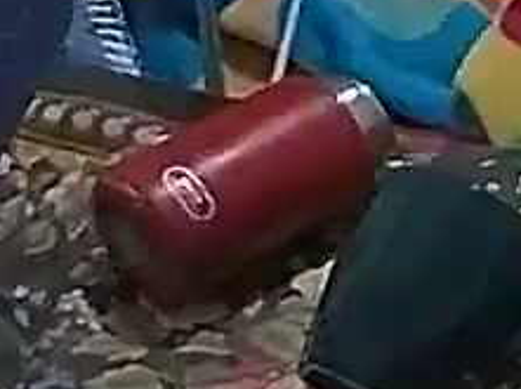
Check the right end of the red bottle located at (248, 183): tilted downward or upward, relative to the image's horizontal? Up.
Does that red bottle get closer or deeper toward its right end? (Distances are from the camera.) Deeper.
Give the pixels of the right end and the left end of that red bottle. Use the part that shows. (382, 106) and (112, 256)
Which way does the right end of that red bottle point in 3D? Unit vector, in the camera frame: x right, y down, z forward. (0.75, -0.46, 0.47)
